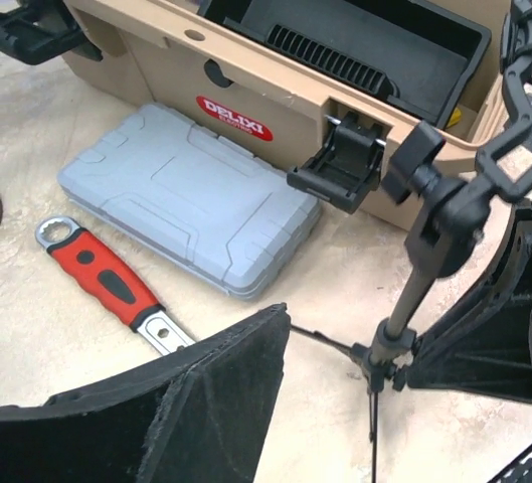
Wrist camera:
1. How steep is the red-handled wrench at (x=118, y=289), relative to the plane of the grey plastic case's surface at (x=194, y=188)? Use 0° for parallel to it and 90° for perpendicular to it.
1 degree
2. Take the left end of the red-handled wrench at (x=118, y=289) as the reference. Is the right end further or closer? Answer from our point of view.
closer
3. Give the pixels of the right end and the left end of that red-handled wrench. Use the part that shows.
(x=181, y=352) and (x=46, y=219)
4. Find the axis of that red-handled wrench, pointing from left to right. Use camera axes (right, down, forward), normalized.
(0.67, 0.64, -0.38)
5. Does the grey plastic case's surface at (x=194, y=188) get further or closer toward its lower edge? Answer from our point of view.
closer
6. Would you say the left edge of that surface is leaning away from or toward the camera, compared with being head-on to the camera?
away
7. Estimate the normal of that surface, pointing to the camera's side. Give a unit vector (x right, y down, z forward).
(-0.11, -0.43, -0.90)
